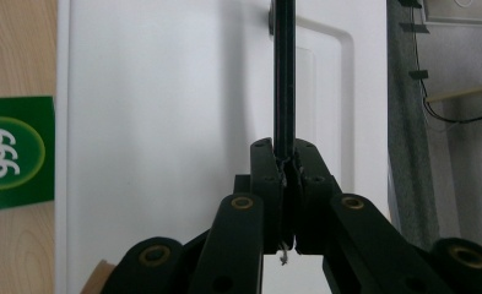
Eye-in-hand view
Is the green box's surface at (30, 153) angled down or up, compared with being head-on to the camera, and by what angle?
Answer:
Up by 2°.
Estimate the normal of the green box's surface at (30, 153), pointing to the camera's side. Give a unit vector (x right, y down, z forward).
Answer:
(0.30, -0.05, -0.95)
